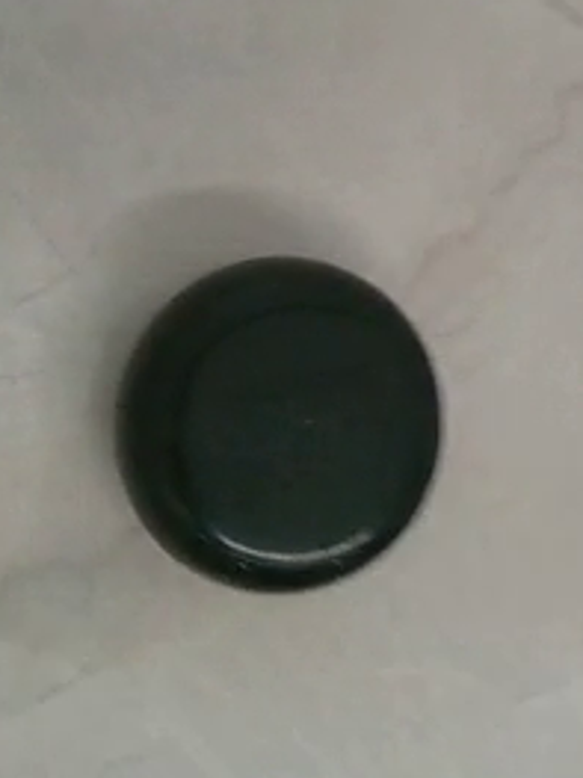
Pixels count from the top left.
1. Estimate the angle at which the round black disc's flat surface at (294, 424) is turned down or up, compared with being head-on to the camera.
down by 2°
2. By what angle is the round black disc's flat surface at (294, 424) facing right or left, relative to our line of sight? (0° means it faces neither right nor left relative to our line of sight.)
right by 19°
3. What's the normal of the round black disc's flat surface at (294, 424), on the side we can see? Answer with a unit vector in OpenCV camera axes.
(0.32, 0.00, -0.95)
